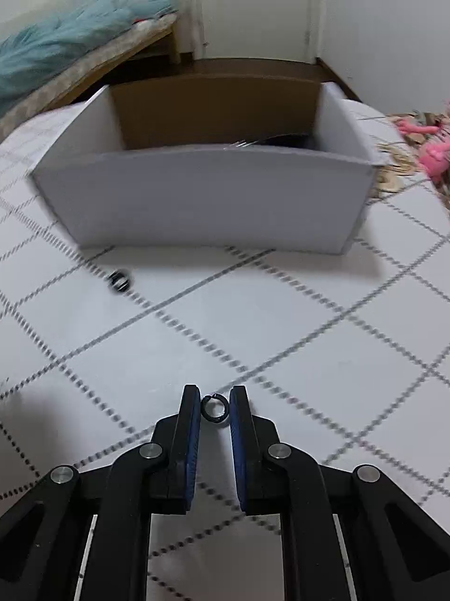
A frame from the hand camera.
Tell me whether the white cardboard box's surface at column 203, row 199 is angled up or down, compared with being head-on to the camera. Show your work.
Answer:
Normal (right, down, forward): x=-0.06, y=0.89, z=-0.45
Result: Down
